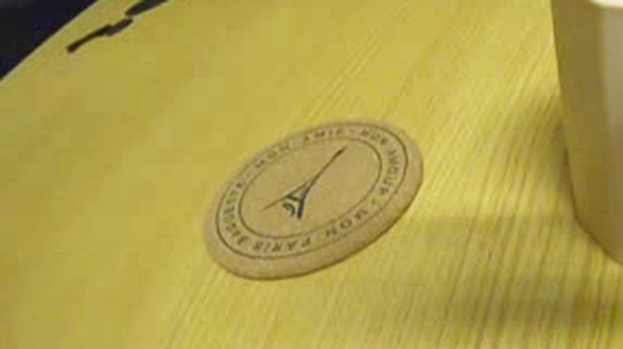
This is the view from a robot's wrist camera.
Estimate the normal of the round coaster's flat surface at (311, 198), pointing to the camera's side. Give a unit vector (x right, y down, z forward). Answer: [-0.36, -0.73, -0.58]
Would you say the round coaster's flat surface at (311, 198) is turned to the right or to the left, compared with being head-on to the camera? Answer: To the left
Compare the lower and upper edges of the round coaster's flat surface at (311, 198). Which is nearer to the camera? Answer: The lower edge
